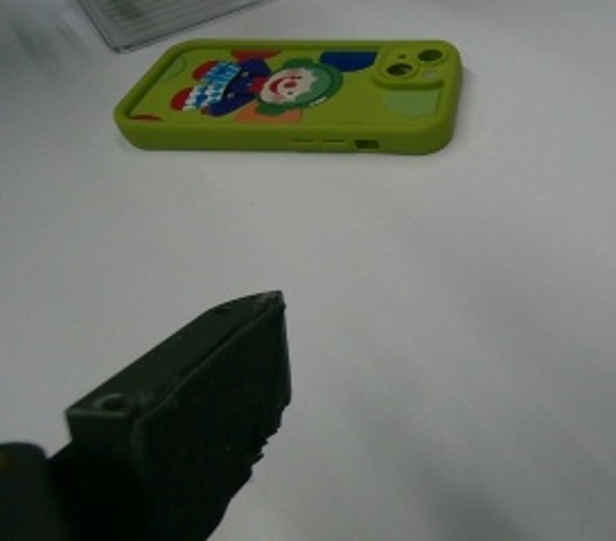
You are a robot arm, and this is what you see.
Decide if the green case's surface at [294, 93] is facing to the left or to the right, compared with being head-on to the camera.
To the left
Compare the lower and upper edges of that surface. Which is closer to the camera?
The lower edge
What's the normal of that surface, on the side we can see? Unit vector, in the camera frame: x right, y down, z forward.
[-0.29, -0.61, -0.74]
